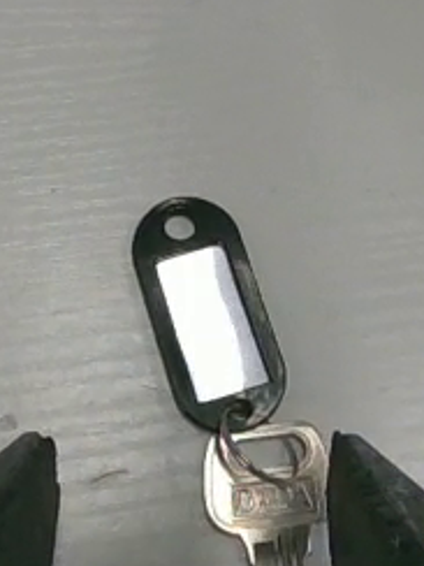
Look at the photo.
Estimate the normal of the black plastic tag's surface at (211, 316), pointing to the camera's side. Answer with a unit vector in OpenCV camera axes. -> x=0.13, y=-0.34, z=-0.93
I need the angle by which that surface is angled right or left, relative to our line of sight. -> 8° right
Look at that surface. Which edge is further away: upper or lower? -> upper
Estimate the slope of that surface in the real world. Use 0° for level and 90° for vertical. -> 1°
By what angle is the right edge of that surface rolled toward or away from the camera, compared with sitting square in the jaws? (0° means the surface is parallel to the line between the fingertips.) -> 8° away
